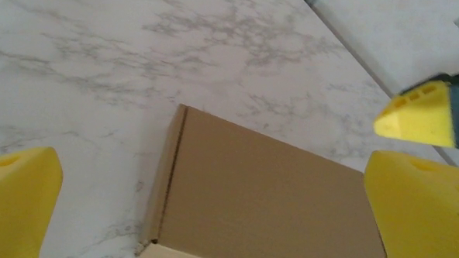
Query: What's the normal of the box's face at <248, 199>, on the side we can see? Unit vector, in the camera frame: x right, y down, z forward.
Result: (0.44, -0.53, -0.72)
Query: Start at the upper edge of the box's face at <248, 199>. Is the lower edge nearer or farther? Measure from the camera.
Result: Nearer.
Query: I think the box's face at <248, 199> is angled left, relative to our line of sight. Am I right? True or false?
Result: False.
